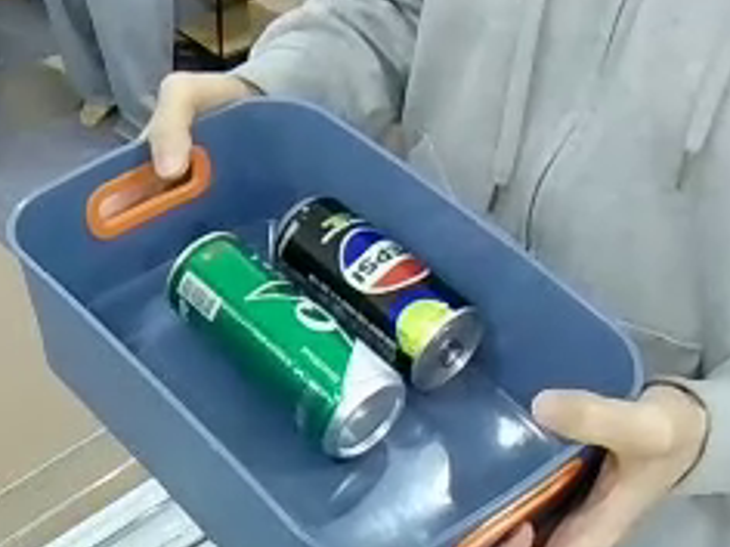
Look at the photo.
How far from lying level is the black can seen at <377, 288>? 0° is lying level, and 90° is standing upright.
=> 2 degrees.
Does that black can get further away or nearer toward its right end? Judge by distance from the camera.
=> Nearer.
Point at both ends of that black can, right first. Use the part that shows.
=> <464, 365> and <287, 212>
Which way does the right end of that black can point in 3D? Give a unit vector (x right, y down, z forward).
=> x=0.66, y=0.56, z=-0.49
